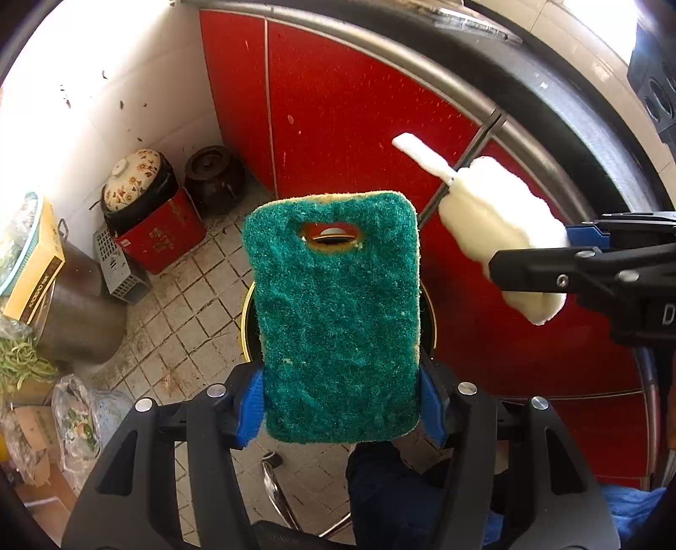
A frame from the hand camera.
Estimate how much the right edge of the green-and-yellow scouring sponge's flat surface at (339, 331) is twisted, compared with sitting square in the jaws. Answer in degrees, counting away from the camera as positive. -2
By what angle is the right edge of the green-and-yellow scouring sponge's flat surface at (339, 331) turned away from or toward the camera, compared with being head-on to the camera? toward the camera by 2 degrees
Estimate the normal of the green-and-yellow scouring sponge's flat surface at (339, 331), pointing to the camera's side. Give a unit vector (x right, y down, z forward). (-0.03, 0.03, -1.00)
